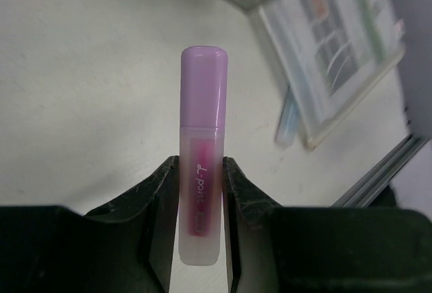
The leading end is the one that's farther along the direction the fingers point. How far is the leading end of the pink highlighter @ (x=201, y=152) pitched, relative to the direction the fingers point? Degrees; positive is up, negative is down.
48
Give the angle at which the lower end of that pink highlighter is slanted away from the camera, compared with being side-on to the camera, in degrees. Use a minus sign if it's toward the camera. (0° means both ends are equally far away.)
16
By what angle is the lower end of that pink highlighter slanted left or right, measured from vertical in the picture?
2 degrees left.
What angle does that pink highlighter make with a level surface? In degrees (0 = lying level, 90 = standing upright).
9 degrees.
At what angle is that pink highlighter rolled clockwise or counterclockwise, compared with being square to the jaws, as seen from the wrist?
3 degrees clockwise.
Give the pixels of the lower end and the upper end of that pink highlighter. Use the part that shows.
(x=198, y=265) and (x=205, y=46)
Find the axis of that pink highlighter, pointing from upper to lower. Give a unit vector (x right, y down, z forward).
x=-0.04, y=0.98, z=0.21
